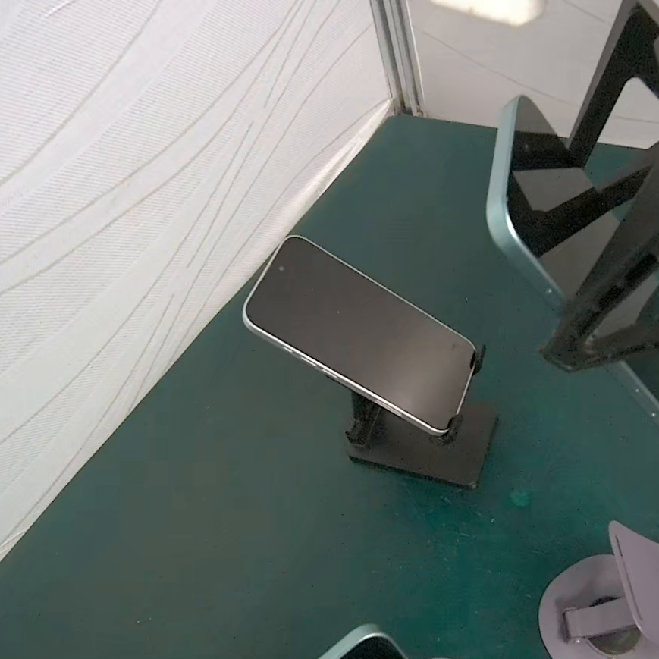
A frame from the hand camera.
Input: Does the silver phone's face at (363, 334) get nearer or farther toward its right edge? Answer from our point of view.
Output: Farther
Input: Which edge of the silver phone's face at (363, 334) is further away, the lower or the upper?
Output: Upper
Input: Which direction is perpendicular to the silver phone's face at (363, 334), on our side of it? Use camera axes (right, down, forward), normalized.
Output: (0.24, -0.44, -0.87)
